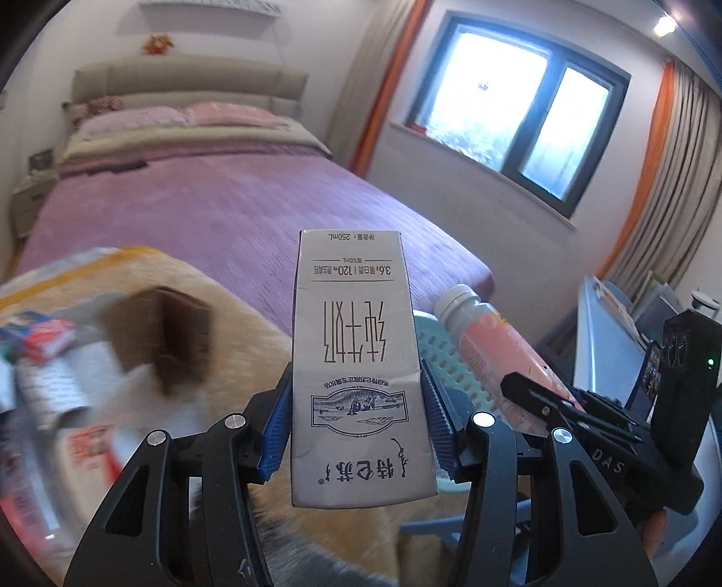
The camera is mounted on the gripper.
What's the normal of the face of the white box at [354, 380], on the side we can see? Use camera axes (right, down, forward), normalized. [0.03, -0.53, -0.85]
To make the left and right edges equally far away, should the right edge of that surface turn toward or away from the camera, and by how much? Turn it 1° toward the camera
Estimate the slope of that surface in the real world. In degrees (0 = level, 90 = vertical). 26°
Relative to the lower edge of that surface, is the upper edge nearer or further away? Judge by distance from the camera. Further away
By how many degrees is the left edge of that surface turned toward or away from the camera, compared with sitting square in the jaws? 1° toward
